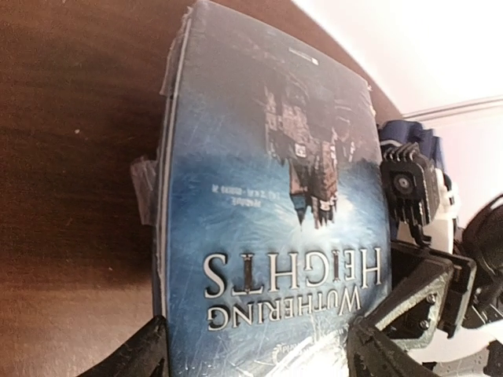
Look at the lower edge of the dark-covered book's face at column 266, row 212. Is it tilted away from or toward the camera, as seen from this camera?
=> Toward.
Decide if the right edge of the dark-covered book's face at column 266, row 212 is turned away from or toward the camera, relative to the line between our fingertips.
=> Away.
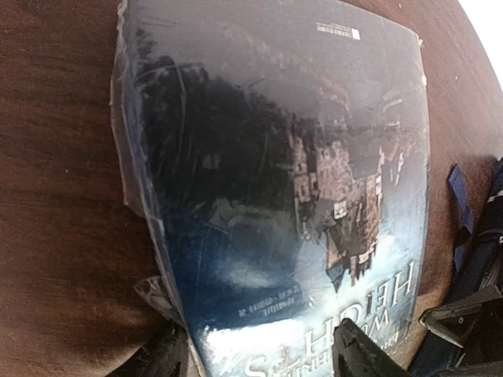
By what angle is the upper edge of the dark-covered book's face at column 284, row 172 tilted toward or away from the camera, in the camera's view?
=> Toward by 6°.
